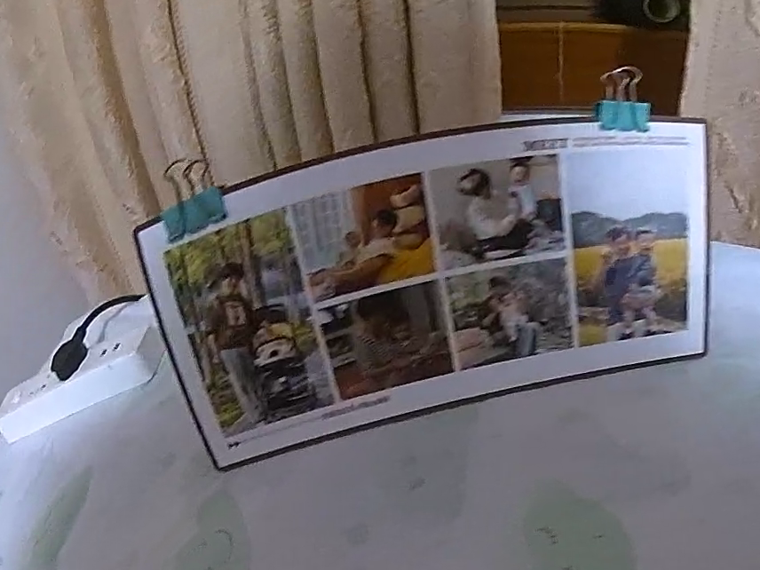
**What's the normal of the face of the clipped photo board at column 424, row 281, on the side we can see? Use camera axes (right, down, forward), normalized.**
(0.00, 0.21, -0.98)

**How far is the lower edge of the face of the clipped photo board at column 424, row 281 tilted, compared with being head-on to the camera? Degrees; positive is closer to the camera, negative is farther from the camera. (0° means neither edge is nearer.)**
-12

